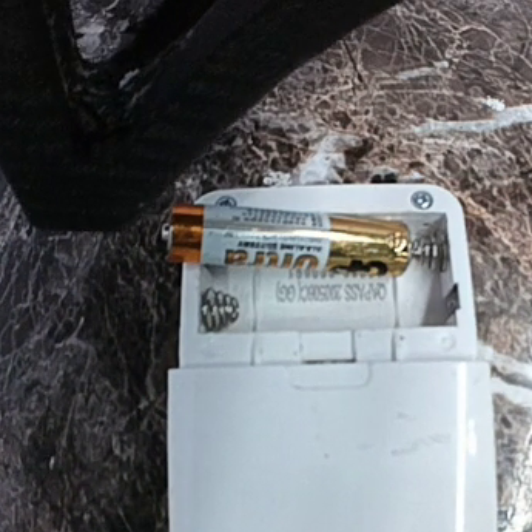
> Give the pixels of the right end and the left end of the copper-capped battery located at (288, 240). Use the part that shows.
(411, 251) and (165, 233)
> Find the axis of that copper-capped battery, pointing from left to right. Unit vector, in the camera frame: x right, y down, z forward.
[0.99, 0.06, 0.11]
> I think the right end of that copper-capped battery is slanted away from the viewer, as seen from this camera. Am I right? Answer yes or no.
Yes.
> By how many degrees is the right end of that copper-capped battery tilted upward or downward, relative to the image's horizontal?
4° down.
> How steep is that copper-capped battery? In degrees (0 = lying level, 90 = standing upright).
14°.
